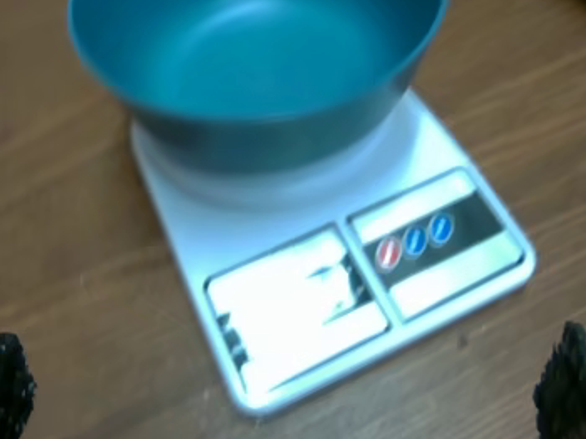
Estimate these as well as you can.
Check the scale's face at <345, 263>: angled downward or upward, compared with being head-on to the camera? Up.
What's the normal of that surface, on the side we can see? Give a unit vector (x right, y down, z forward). x=-0.01, y=-0.41, z=-0.91
